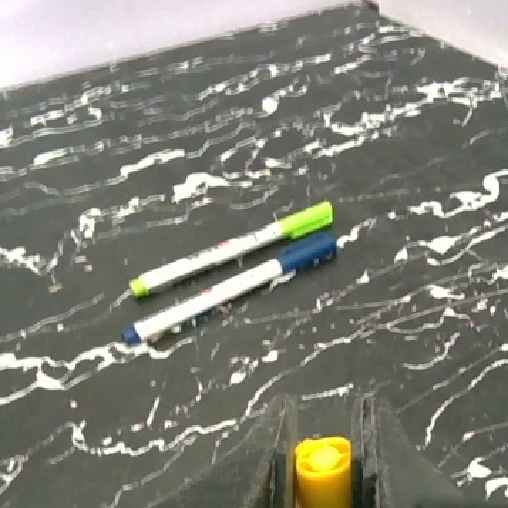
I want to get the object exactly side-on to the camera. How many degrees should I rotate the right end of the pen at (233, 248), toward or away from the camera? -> turn it toward the camera by 18 degrees
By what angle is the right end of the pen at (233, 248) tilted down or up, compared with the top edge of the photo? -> up by 21 degrees
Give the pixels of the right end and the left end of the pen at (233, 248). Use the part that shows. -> (333, 210) and (130, 288)
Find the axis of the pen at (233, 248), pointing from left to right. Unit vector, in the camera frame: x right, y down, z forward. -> (0.88, -0.35, 0.33)
